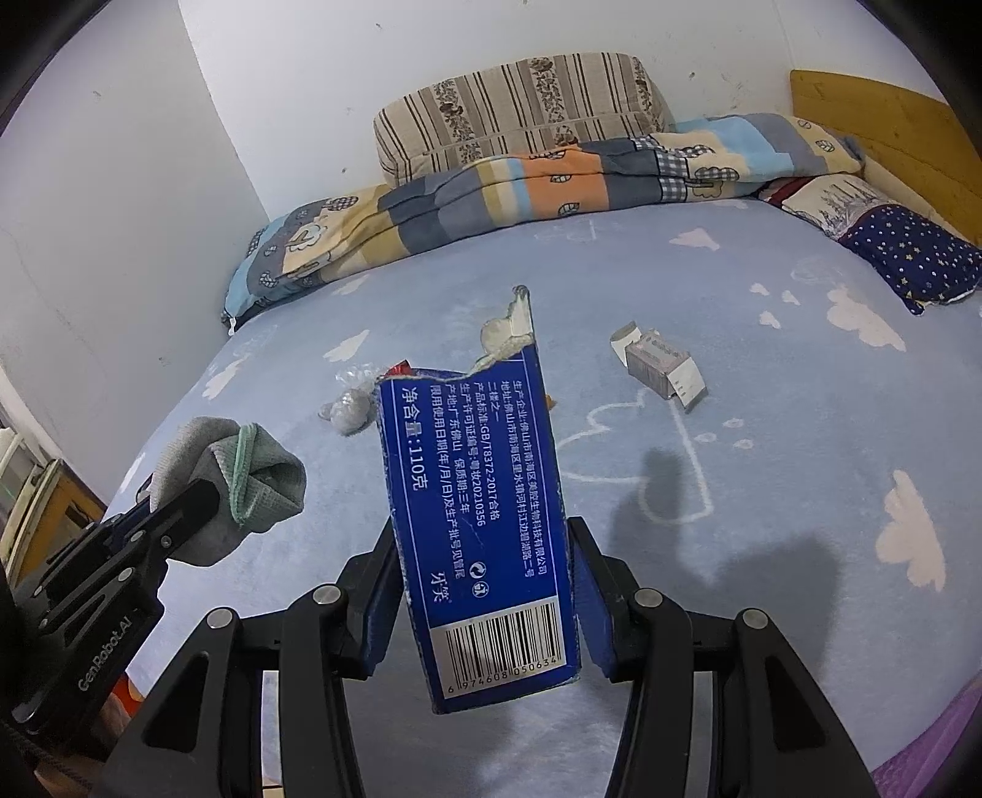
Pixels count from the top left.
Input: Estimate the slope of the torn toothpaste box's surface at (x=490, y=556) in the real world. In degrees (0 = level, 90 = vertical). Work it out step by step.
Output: Normal (right, down, forward): (0.26, -0.27, -0.93)
Up: (-0.27, -0.73, -0.63)
Result: 45 degrees
